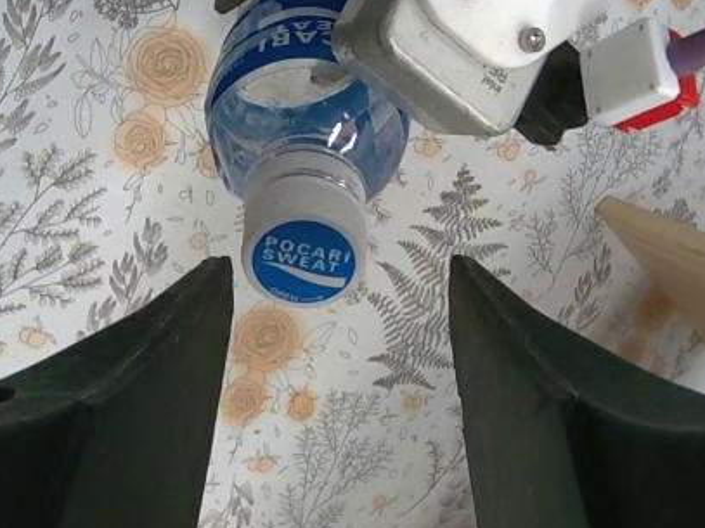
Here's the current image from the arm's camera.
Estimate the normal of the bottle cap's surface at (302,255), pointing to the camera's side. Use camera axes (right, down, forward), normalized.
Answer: x=0.05, y=0.56, z=-0.82
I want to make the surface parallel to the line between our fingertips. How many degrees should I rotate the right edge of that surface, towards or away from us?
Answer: Turn it 3° towards us.
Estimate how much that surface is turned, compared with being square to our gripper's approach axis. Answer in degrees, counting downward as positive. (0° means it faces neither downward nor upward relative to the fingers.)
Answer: -22
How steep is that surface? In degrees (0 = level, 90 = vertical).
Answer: 22°.
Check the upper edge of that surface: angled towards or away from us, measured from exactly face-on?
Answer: Towards.
